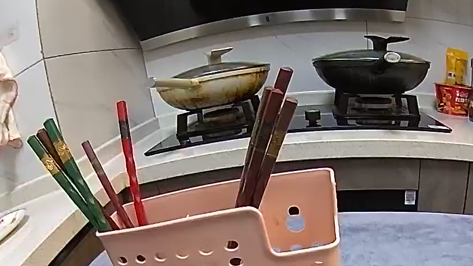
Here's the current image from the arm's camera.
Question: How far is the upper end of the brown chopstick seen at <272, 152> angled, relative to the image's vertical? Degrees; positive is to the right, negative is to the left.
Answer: 19

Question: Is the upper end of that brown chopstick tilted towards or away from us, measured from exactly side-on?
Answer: towards us

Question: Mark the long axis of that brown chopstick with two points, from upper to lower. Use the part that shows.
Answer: <292, 98> and <254, 207>

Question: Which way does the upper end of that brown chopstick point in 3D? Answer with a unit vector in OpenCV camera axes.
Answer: [0.22, -0.90, -0.37]

